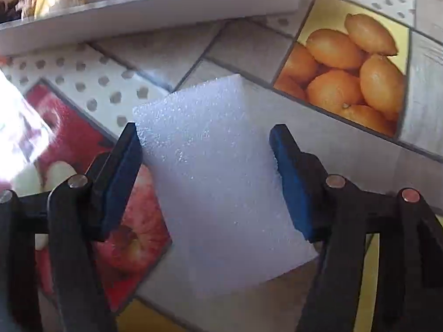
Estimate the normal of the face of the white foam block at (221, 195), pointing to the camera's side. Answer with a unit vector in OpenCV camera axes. [-0.04, -0.09, -0.99]
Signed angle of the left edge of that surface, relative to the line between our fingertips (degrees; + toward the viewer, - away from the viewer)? -6
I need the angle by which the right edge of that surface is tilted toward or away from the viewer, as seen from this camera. 2° toward the viewer.
